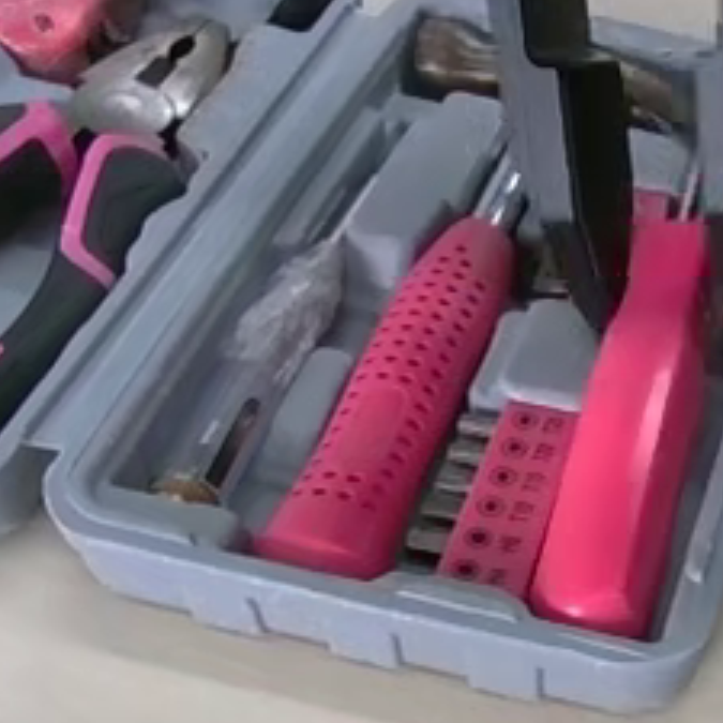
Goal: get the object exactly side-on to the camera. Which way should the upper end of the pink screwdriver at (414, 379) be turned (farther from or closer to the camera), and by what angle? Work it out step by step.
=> Ends: upper (523, 170); lower (310, 580)
Axis, lower to upper (right, down, forward): x=0.36, y=-0.62, z=0.70
Result: turn it closer to the camera by 47 degrees
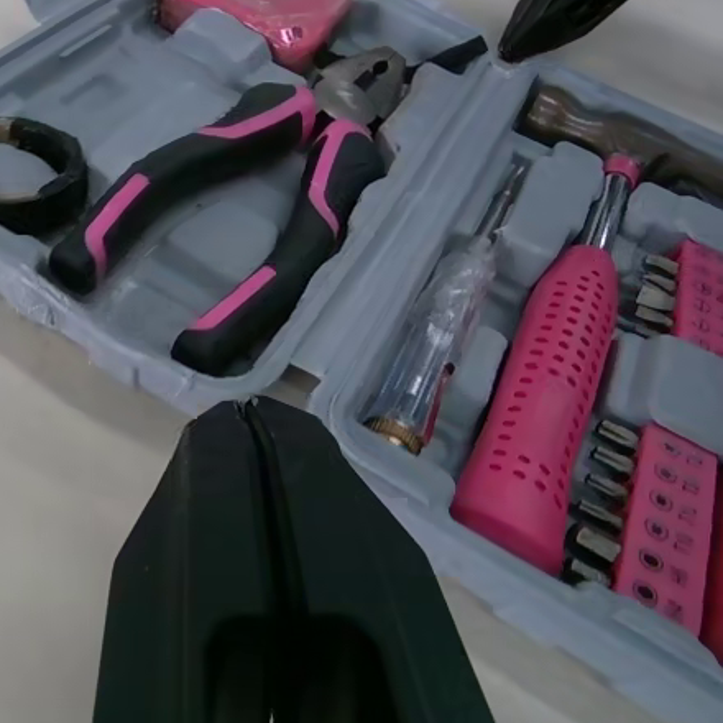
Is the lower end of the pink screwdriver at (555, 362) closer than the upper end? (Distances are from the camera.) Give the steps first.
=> Ends: lower (490, 551); upper (623, 156)
Axis, upper to lower (right, down, forward): x=-0.38, y=0.64, z=-0.67
Result: yes
